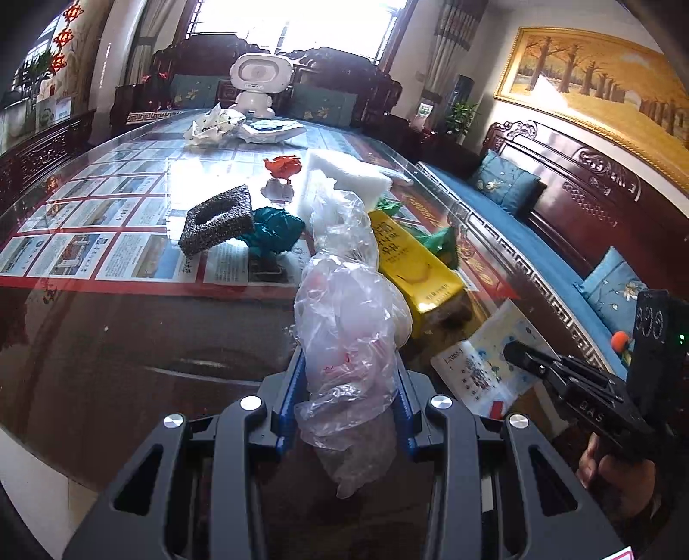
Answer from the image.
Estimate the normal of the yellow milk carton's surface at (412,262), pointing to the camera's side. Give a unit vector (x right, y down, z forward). (-0.17, -0.60, -0.78)
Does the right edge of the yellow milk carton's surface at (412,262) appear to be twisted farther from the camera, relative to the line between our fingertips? no
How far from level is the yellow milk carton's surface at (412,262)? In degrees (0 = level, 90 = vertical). 30 degrees
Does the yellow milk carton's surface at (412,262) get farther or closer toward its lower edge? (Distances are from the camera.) closer
